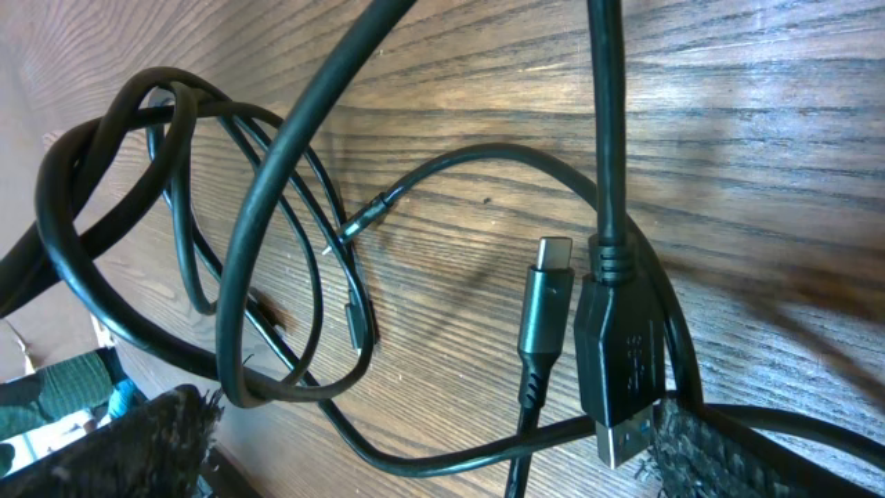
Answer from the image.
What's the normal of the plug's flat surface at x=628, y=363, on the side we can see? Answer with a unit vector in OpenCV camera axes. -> (0.35, 0.17, -0.92)
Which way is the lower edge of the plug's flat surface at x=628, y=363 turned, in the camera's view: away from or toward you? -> away
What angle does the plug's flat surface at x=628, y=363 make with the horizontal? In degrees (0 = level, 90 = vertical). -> 62 deg
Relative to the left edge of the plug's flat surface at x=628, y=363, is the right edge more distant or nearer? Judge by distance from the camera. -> more distant
